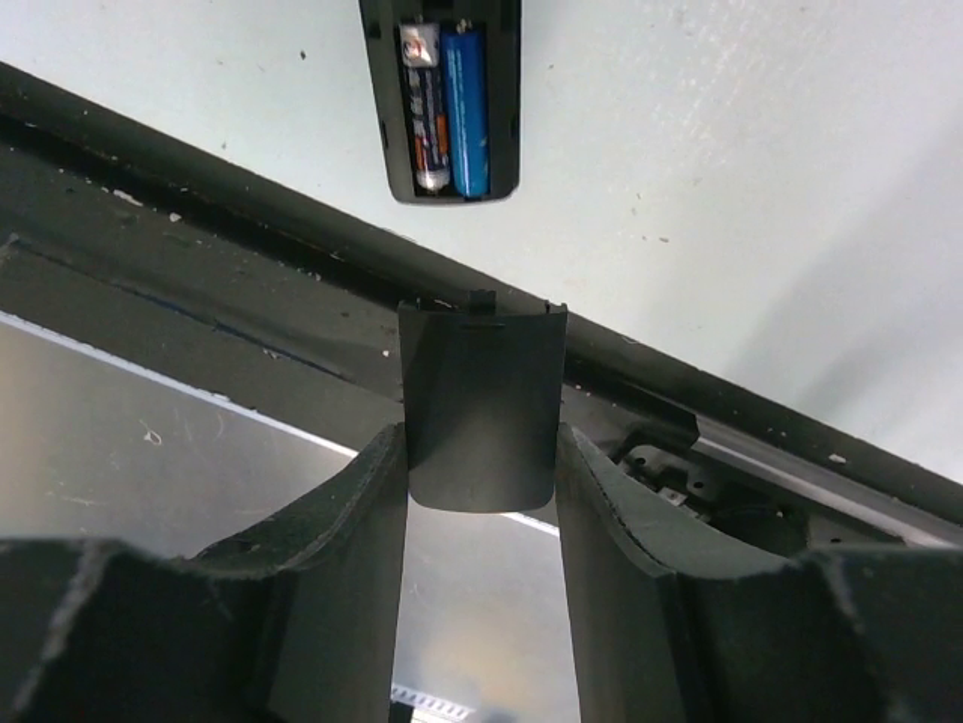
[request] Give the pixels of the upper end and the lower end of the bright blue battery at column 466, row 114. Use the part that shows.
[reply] column 458, row 20 and column 473, row 198
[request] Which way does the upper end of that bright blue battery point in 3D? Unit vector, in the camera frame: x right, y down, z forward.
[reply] (-0.07, -0.72, -0.69)
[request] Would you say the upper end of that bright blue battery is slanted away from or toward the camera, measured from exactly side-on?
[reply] toward
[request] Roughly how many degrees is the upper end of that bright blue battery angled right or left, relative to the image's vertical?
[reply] left by 5 deg
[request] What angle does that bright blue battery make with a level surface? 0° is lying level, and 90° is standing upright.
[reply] 5 deg
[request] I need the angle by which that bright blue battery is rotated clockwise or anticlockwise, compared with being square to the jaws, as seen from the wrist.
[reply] anticlockwise by 3 deg
